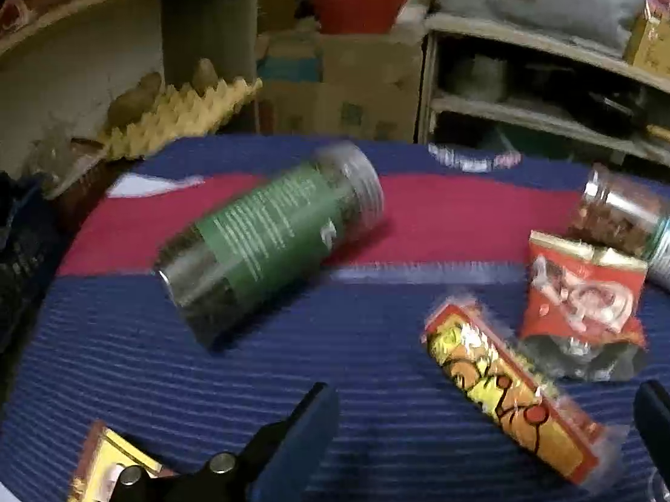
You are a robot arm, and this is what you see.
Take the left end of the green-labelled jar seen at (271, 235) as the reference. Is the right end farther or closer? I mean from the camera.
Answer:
Farther
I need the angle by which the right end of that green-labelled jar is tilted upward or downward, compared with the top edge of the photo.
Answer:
Up by 35°
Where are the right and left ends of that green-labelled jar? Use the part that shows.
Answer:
(374, 170) and (177, 309)
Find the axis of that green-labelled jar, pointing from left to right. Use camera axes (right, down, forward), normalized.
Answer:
x=0.74, y=-0.53, z=0.41
